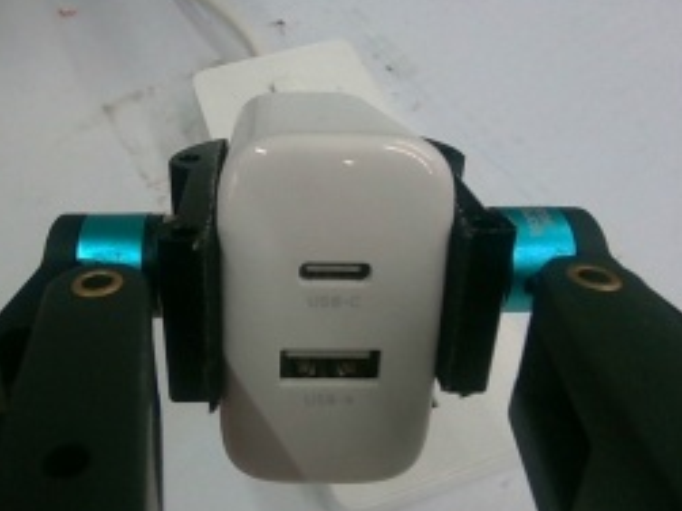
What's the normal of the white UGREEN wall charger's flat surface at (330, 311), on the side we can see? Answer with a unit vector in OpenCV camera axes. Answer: [0.11, 0.32, -0.94]
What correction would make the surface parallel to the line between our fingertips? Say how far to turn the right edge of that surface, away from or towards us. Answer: Turn it away from us by 1°
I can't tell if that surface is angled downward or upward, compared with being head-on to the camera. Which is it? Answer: Downward
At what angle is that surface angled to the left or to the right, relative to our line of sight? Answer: To the right by 6°
